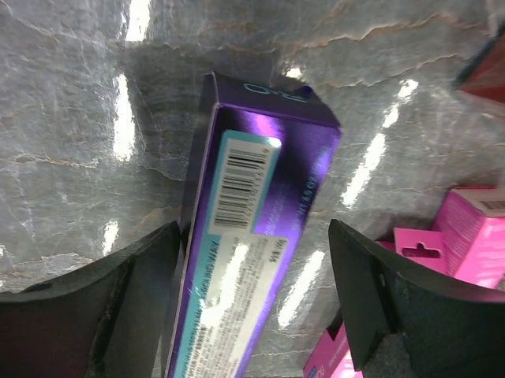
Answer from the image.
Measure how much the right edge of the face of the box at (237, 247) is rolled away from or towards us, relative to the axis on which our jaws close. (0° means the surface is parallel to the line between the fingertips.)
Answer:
9 deg away from us
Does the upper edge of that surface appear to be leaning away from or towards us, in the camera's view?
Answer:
towards us
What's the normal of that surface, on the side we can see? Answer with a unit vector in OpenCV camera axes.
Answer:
[0.14, 0.54, -0.83]
